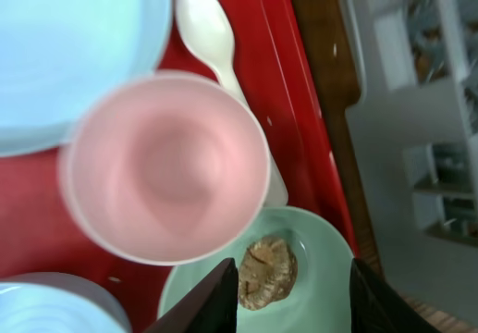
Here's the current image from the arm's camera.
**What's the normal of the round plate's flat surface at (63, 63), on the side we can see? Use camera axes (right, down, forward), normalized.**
x=0.12, y=0.02, z=-0.99

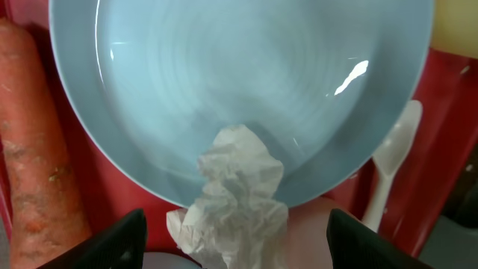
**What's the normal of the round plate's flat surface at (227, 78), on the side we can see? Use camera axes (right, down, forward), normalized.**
x=0.15, y=0.36, z=-0.92

